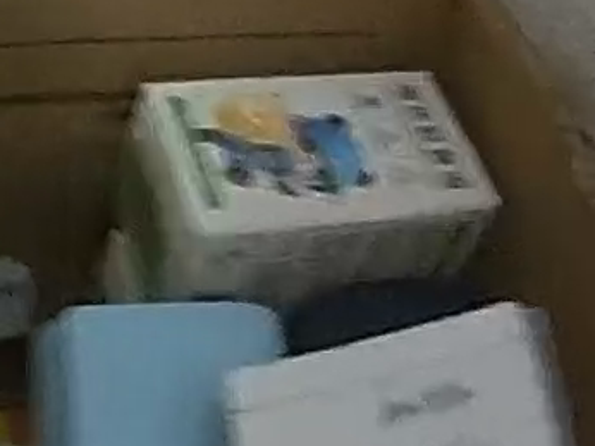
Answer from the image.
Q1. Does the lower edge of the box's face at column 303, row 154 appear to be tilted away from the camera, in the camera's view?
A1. no

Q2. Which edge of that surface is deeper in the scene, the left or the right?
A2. right

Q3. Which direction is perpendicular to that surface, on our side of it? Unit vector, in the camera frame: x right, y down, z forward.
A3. [0.25, -0.64, -0.73]

